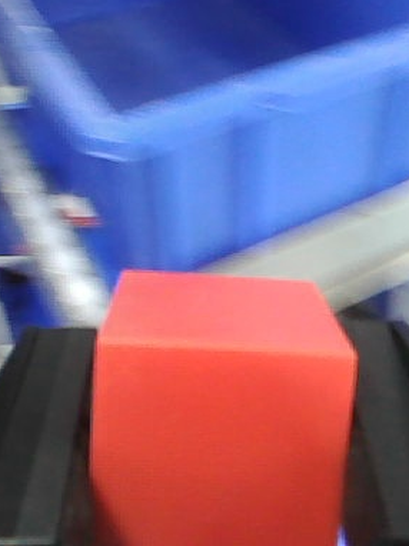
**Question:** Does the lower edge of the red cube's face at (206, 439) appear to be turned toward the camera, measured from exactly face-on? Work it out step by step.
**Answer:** Normal (right, down, forward): (0.02, 0.38, -0.93)
Result: no

